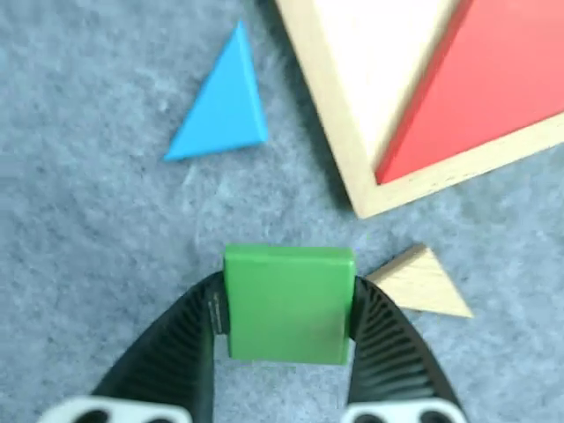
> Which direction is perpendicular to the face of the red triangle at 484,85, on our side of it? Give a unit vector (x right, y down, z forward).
(-0.01, 0.35, -0.94)
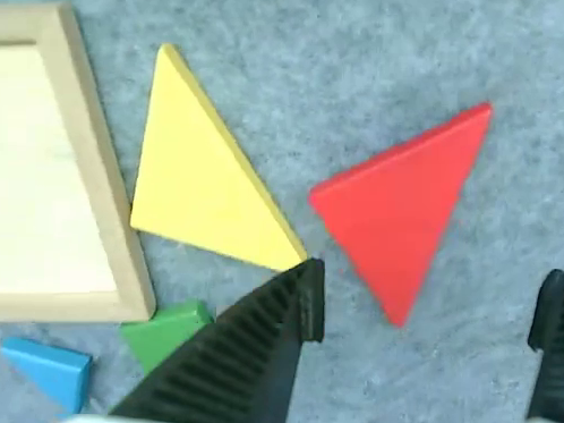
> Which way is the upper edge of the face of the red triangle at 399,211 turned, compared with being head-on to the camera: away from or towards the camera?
towards
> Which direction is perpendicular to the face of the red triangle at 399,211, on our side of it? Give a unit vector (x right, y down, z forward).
(-0.16, 0.51, -0.85)
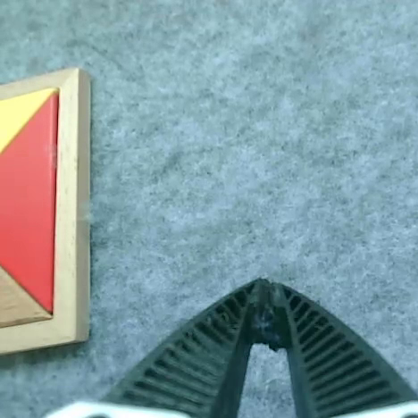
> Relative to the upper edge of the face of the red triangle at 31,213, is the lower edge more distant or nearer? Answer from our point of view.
nearer
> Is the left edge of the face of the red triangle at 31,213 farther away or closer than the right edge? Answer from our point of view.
farther away
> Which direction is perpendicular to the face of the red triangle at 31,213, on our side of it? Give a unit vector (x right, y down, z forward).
(-0.34, -0.28, -0.90)
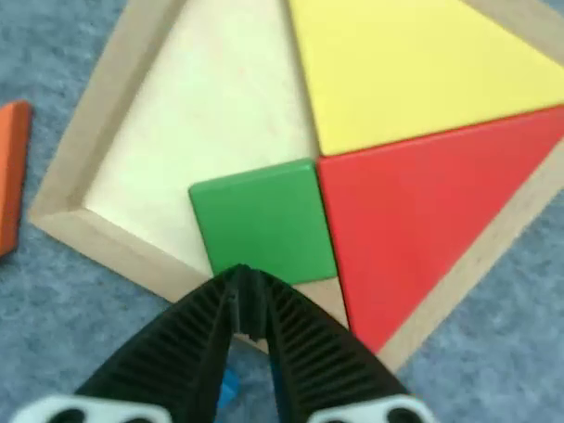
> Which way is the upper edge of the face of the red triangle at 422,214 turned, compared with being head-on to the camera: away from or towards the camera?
towards
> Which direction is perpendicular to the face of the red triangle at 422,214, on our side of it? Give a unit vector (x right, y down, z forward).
(-0.05, 0.29, -0.95)
